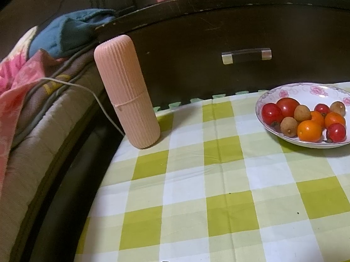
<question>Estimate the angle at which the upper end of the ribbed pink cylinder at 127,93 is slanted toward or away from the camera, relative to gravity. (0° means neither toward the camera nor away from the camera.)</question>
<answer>1° toward the camera.</answer>
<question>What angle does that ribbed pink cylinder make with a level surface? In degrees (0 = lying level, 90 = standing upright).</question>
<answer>89°.</answer>
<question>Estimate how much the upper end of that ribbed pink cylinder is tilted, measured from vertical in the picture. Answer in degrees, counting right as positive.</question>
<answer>-20</answer>
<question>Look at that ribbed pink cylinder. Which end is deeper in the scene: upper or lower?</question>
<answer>The lower end.</answer>
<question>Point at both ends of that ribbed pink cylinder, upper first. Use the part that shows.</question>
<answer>109,39 and 149,147</answer>
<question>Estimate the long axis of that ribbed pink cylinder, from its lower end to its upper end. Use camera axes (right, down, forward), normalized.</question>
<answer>[-0.27, -0.80, -0.53]</answer>
